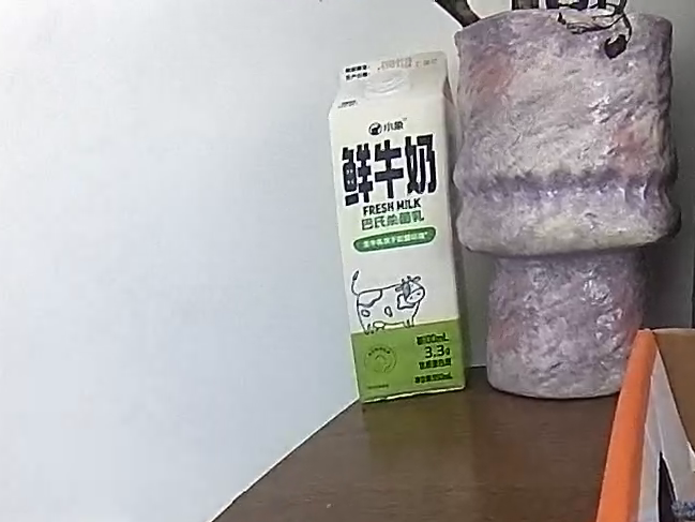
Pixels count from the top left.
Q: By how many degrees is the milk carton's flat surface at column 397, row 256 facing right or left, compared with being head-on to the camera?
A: 10° left
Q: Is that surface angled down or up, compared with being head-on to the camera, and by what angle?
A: 6° down
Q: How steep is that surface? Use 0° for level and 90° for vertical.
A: 89°
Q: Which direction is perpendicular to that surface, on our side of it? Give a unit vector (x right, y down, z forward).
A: (-0.23, 0.11, -0.97)
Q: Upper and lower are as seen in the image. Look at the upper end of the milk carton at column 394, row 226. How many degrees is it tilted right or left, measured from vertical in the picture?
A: 5° left
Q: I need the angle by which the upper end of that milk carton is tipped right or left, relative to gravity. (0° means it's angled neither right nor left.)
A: 0°
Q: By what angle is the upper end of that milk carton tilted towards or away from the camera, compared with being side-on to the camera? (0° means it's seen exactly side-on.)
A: 2° towards
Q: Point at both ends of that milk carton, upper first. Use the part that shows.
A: column 383, row 57 and column 414, row 397
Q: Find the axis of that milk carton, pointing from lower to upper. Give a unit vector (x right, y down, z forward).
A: (-0.16, -0.99, -0.07)
